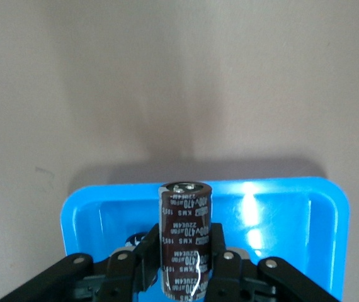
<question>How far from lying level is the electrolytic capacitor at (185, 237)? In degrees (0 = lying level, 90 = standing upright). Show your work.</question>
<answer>Ends: upper (186, 181); lower (185, 301)
Axis, lower to upper (right, down, forward): x=0.00, y=-1.00, z=-0.04
Up: x=-0.09, y=0.19, z=-0.98
Result: 9 degrees</answer>
